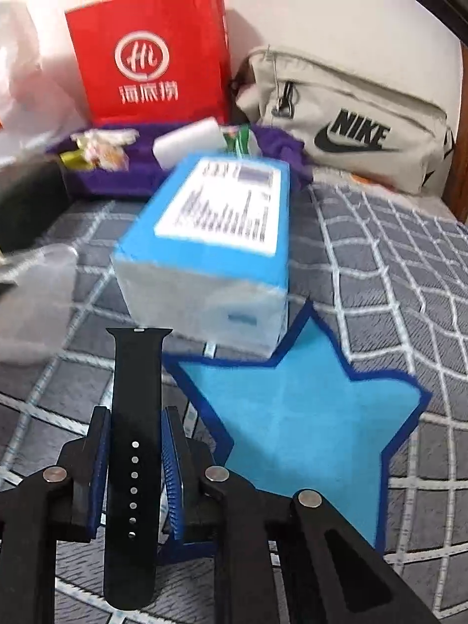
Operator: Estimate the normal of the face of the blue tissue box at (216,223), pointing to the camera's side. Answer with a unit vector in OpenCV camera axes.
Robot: [0.09, -0.64, -0.76]
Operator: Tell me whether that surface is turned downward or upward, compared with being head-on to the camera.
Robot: upward
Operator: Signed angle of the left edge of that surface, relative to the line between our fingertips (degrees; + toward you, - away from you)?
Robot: -10
